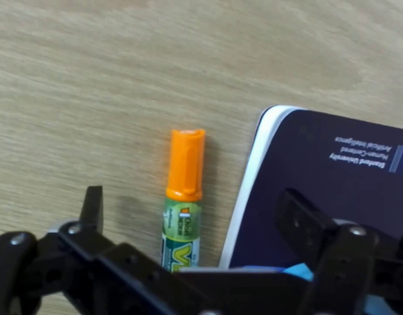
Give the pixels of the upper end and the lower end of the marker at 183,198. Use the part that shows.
188,128 and 178,272
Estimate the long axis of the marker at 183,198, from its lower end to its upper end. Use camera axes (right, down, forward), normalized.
[0.07, -0.99, -0.15]
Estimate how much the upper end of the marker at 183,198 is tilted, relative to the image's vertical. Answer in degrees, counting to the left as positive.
-4
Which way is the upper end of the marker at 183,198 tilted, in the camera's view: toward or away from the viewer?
toward
